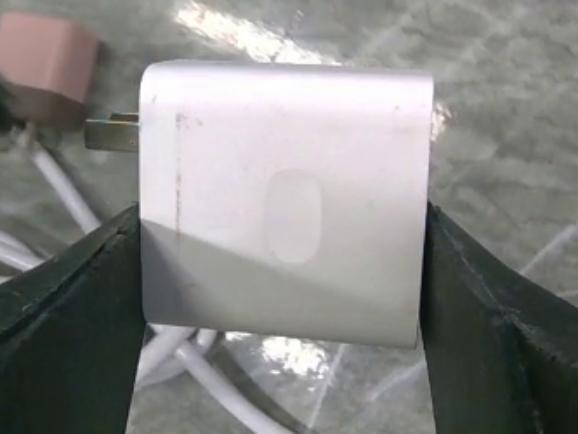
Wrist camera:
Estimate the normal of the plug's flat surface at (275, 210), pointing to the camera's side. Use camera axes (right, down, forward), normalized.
x=-0.18, y=0.28, z=-0.94

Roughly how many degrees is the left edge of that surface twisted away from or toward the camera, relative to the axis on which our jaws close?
away by 8°

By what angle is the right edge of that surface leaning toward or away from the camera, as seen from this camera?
toward by 12°

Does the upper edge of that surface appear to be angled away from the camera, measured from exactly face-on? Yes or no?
no

